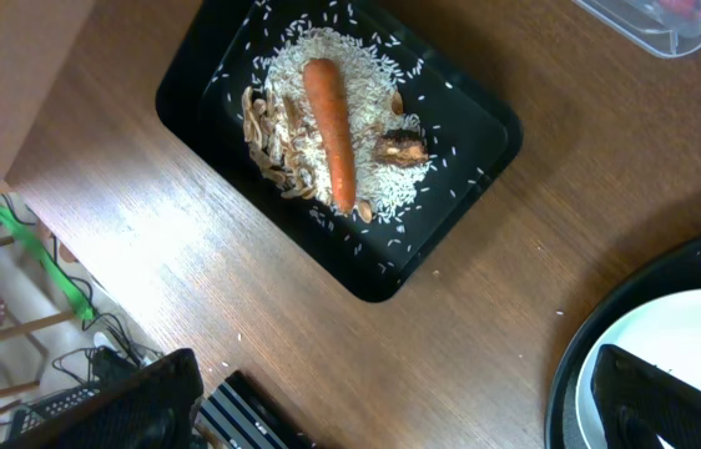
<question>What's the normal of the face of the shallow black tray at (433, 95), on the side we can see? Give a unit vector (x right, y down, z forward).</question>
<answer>x=-0.36, y=0.16, z=-0.92</answer>
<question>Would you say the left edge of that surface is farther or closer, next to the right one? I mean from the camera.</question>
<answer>Farther</answer>
